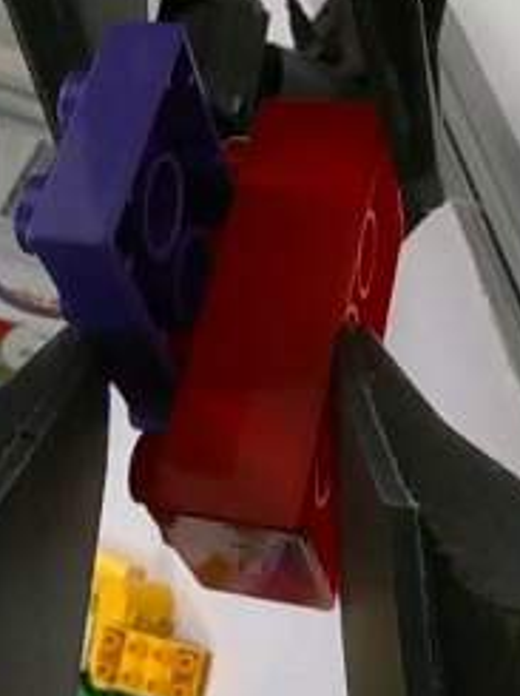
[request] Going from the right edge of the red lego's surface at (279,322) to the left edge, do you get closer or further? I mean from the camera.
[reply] Further
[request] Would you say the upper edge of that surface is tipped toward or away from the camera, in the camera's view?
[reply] Away
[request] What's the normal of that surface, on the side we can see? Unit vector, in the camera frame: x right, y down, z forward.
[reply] (-0.14, -0.43, -0.89)
